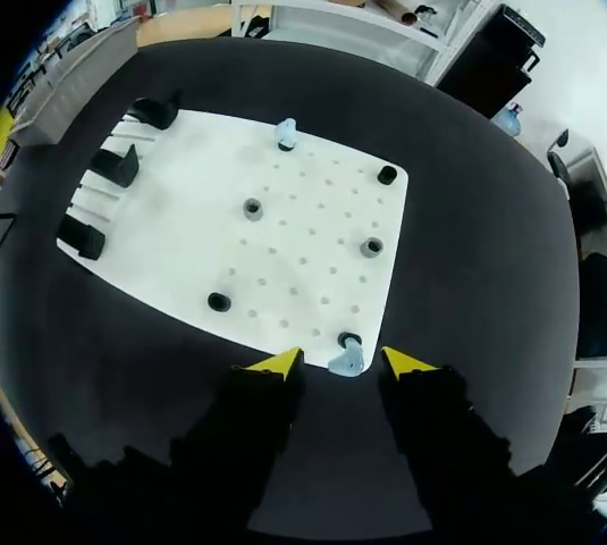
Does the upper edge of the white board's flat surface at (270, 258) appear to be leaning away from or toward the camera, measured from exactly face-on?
away
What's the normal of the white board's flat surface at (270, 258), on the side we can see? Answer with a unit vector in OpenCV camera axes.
x=0.09, y=-0.18, z=-0.98
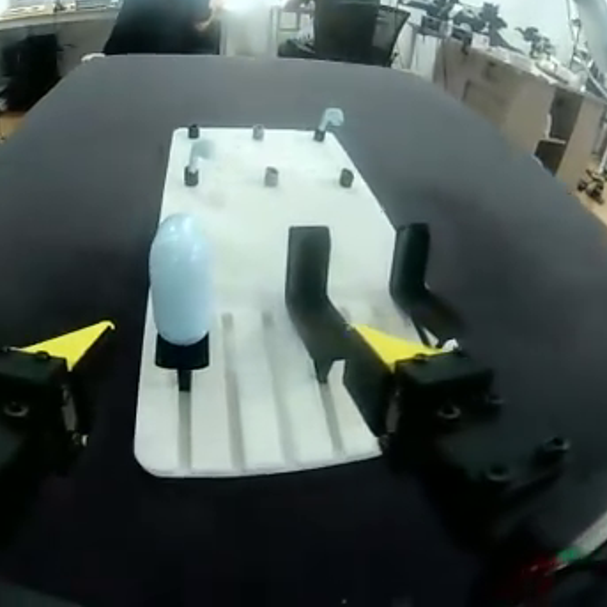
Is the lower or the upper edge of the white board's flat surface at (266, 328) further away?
upper
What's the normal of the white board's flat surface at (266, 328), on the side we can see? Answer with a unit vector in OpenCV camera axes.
x=0.18, y=-0.64, z=-0.74
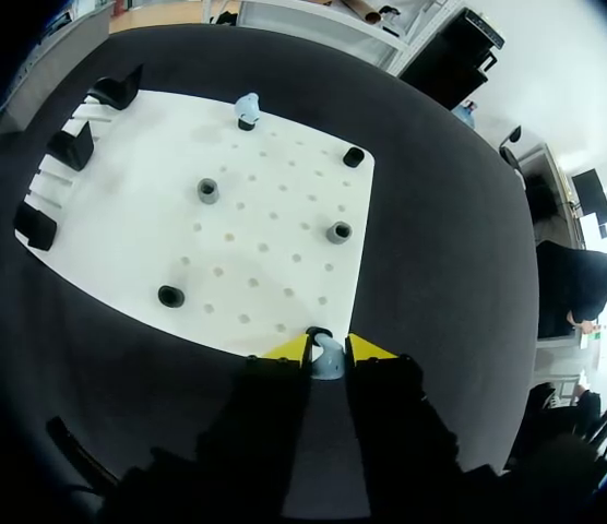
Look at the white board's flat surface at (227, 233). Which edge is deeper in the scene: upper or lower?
upper
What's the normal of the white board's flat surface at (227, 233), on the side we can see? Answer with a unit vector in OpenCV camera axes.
x=0.26, y=-0.19, z=-0.95
